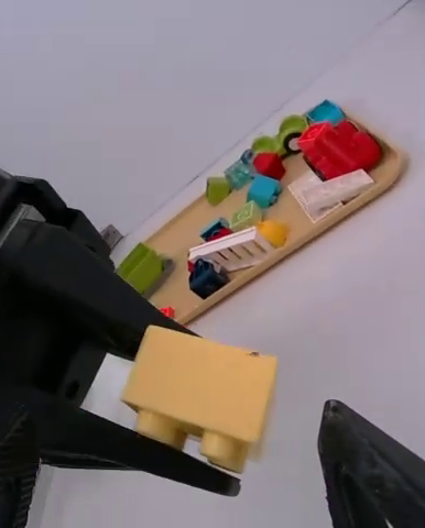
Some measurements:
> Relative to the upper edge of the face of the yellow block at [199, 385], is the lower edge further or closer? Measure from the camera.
Closer
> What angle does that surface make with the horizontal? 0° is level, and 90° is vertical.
42°
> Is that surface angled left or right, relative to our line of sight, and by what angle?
Left by 6°
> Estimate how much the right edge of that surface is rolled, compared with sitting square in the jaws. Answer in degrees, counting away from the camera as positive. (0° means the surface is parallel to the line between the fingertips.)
-8
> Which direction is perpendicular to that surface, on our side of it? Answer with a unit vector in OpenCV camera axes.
(-0.08, -0.47, -0.88)
